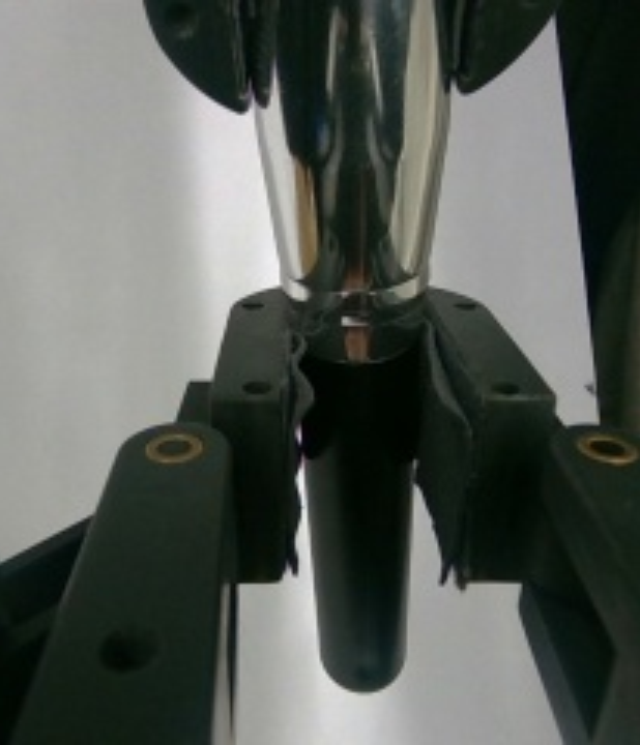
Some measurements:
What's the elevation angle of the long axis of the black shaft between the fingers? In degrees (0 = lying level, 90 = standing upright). 33°
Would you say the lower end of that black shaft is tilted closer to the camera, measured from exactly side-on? no
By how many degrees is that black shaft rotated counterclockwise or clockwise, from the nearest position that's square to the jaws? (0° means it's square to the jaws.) CCW by 3°
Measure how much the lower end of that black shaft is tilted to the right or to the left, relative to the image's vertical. right by 1°
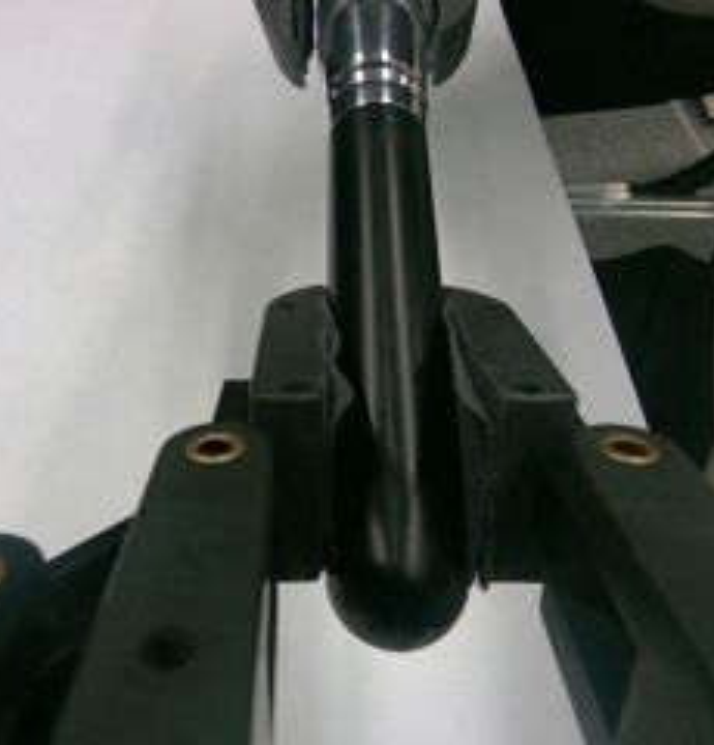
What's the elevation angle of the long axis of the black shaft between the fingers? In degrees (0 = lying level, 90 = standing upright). 12°
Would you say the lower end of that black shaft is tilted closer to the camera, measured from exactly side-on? yes
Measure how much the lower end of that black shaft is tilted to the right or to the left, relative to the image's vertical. right by 3°
